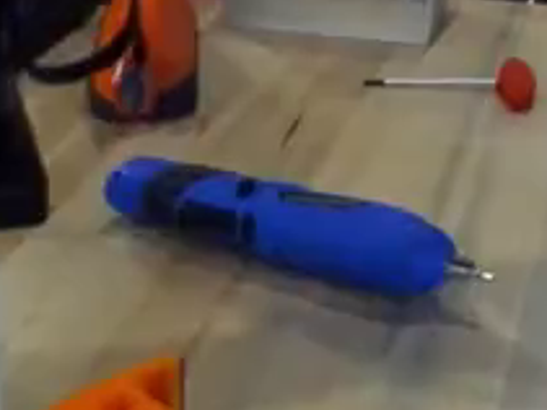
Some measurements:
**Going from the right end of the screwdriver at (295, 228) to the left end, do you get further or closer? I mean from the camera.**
Further

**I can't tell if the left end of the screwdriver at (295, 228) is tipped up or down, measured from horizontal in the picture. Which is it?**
Up

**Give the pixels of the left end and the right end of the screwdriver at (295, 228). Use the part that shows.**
(108, 177) and (490, 281)

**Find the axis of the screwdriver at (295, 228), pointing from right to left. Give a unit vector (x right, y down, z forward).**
x=-0.89, y=-0.24, z=0.40

